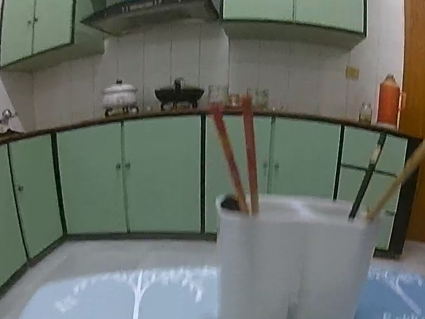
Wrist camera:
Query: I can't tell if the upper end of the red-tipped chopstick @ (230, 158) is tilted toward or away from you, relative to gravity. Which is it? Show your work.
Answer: Ends: upper (213, 103); lower (246, 214)
Axis, lower to upper (right, down, forward): x=-0.26, y=-0.83, z=-0.49
Up: x=0.01, y=-0.99, z=-0.11
Result: toward
